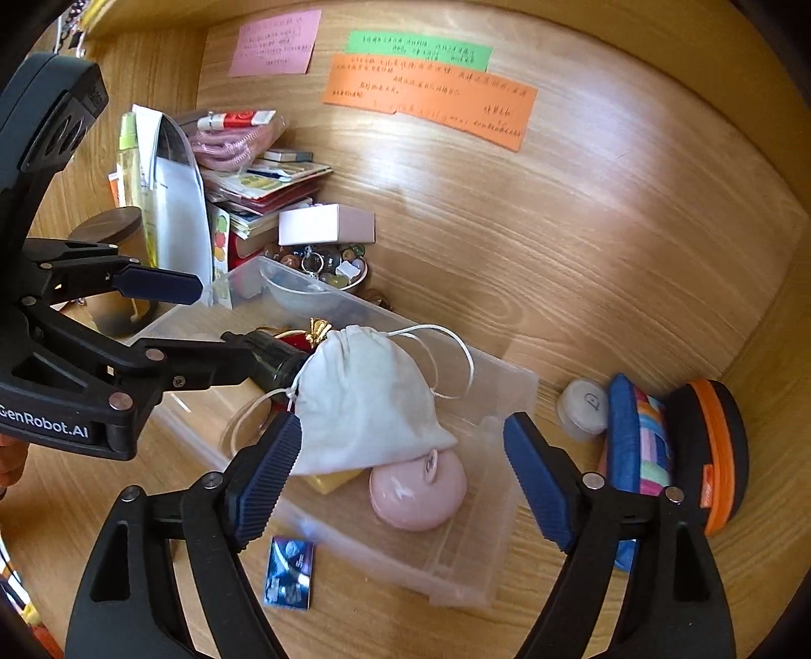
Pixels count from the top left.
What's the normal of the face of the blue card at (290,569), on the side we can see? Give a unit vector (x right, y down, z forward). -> x=0.24, y=-0.76, z=-0.60
